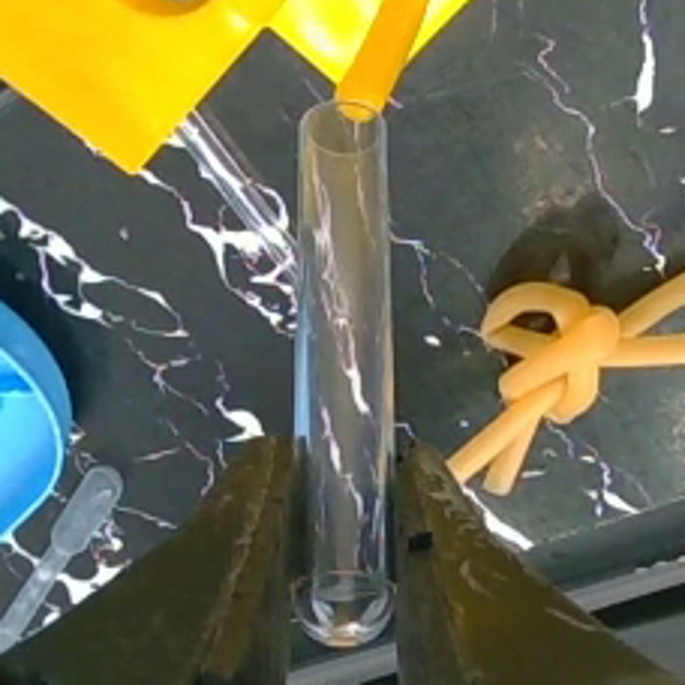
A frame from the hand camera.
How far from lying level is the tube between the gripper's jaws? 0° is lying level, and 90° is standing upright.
69°
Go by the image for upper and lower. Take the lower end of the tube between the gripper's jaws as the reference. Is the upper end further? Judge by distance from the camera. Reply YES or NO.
YES
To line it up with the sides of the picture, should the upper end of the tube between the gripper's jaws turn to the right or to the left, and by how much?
0°
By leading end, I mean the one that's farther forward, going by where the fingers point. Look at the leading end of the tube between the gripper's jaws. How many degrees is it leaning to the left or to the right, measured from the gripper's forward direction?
1° left
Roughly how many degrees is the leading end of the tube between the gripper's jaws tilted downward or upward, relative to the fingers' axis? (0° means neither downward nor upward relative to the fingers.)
6° up
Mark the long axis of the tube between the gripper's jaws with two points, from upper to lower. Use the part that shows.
(344, 103) and (349, 647)
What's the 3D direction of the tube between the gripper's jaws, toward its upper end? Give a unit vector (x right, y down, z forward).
(-0.01, -0.84, 0.54)
